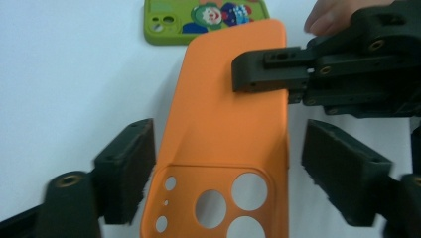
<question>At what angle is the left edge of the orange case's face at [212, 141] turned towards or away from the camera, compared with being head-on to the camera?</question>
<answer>17° away</answer>
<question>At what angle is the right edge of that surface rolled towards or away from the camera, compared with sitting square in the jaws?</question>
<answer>17° towards</answer>
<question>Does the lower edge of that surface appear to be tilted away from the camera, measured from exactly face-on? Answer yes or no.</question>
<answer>no</answer>
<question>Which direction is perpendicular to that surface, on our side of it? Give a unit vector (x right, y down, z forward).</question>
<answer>(-0.28, -0.44, -0.85)</answer>
